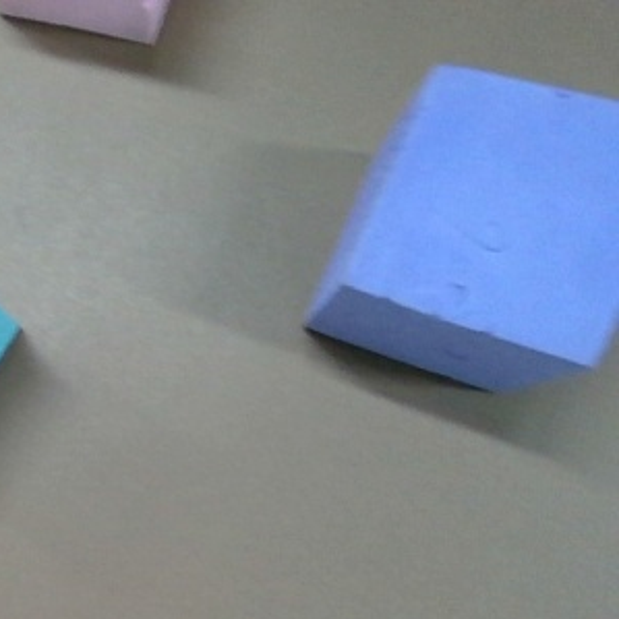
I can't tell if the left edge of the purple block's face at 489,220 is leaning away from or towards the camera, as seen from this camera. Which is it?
Towards the camera.
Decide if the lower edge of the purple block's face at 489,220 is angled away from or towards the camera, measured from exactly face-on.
Towards the camera.
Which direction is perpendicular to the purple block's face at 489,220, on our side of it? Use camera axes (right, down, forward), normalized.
x=0.13, y=-0.19, z=-0.97
